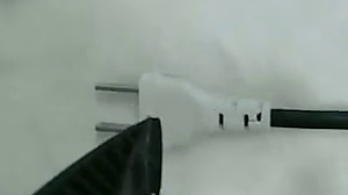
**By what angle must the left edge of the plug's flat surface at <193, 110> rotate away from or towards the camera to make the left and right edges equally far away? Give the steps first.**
Normal (right, down, forward): [-0.30, 0.18, -0.94]
Result: turn it 16 degrees towards the camera

